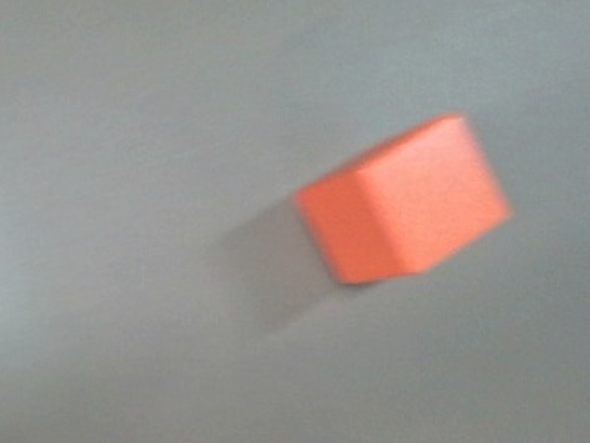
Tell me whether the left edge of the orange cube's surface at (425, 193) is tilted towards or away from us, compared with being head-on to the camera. towards
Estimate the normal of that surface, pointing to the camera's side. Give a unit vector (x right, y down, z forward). x=0.47, y=-0.12, z=-0.87
